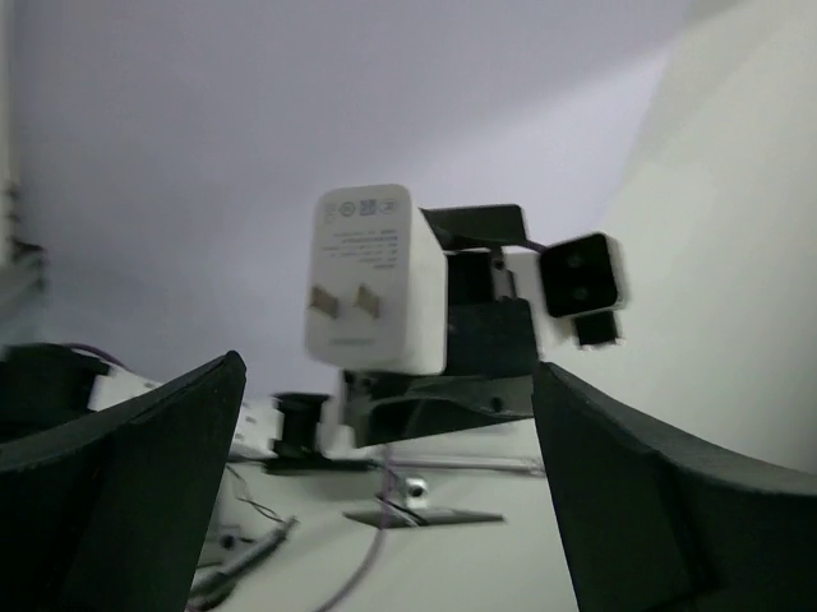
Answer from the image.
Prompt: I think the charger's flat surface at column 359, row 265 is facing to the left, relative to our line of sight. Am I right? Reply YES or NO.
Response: YES

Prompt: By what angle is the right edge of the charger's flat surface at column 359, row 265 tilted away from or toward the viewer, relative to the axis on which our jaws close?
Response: 14 deg toward

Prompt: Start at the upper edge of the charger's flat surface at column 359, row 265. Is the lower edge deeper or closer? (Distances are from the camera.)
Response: closer

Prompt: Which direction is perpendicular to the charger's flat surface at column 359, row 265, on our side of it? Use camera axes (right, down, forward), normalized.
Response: x=-0.25, y=-0.23, z=-0.94

